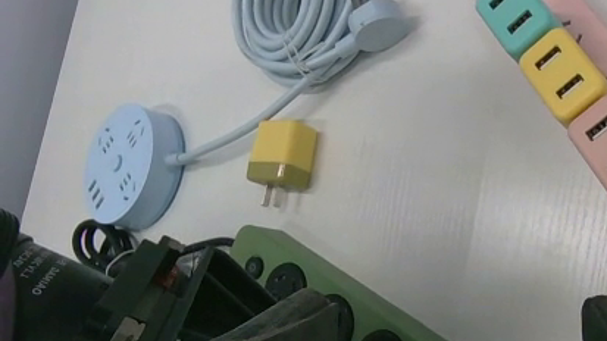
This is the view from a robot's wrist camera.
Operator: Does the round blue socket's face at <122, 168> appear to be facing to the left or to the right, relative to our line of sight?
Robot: left
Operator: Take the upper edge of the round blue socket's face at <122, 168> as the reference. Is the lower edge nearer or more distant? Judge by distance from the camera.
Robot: nearer
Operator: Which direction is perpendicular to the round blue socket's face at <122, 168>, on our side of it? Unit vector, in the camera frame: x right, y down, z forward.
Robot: (-0.70, -0.25, -0.66)
